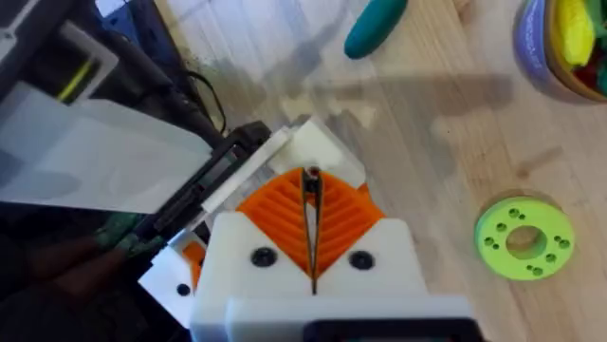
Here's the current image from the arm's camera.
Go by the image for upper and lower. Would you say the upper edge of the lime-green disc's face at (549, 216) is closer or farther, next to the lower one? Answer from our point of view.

closer

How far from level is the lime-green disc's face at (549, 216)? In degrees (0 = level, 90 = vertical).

0 degrees

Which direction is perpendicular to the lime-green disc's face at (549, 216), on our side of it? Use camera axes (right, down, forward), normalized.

x=-0.22, y=0.23, z=-0.95

